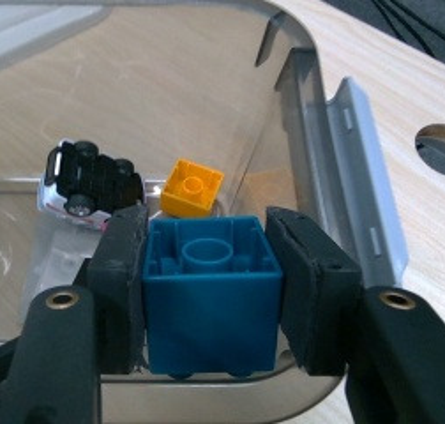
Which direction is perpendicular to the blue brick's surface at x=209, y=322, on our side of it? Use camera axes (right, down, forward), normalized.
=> (0.13, 0.27, -0.95)
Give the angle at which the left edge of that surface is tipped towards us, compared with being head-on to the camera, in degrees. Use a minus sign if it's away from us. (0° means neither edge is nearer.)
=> 6
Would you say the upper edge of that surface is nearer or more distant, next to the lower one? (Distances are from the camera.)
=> Nearer
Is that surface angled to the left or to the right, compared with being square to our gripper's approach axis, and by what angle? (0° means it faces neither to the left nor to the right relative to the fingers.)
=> 0°
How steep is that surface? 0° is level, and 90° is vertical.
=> 43°
